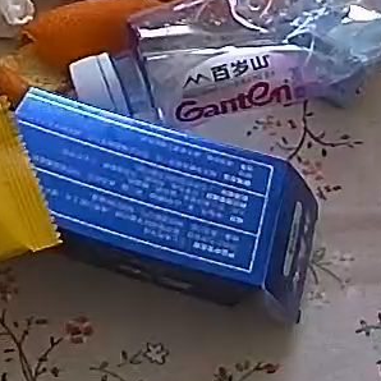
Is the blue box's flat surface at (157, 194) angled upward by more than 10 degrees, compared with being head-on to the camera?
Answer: Yes
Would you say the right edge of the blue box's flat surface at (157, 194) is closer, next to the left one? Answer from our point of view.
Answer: No
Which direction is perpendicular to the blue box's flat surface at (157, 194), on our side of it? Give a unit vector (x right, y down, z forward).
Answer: [0.20, -0.45, -0.87]
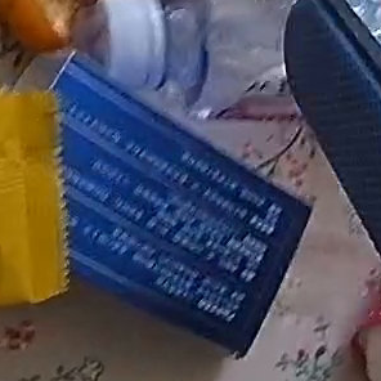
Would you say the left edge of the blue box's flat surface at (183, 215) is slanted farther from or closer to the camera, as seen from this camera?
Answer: Closer
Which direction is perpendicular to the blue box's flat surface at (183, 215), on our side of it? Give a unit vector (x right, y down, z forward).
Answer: [0.59, 0.01, -0.81]
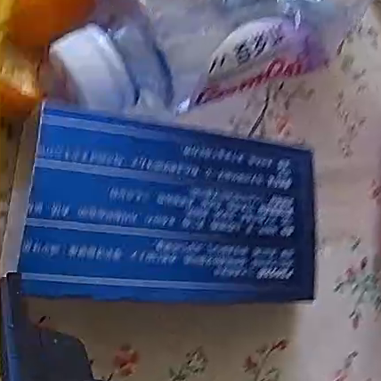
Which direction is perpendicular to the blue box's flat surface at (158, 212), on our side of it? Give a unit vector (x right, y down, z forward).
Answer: [0.45, -0.19, -0.87]
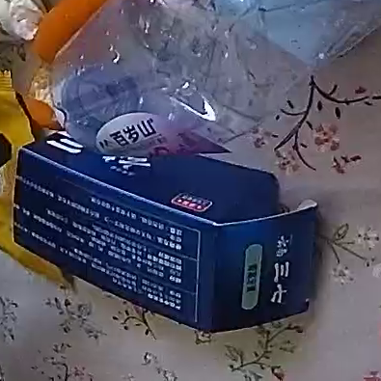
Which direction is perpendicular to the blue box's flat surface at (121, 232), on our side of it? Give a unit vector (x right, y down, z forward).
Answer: [-0.59, 0.32, -0.74]
